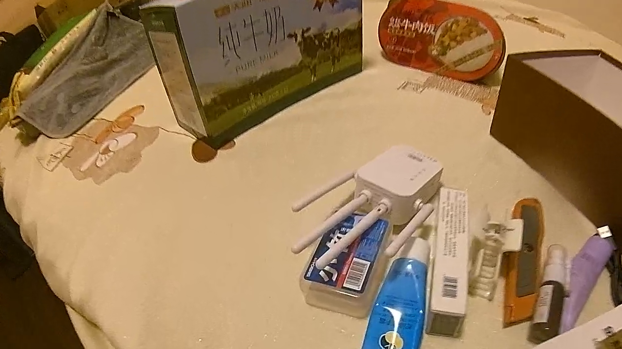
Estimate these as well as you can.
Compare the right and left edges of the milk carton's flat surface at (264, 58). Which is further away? Right
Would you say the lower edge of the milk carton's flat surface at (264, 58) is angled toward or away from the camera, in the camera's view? Away
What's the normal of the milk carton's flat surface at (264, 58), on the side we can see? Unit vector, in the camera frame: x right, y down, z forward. [0.67, 0.41, -0.62]
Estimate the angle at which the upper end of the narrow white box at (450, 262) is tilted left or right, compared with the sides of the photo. 3° right
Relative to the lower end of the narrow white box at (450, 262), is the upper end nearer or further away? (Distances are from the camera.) Further away
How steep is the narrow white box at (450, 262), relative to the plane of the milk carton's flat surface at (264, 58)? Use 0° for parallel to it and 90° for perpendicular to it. 33°
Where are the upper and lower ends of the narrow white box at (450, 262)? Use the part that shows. (453, 187) and (445, 337)
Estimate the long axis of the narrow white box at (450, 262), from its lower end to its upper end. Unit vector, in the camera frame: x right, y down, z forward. [0.25, -0.68, 0.69]
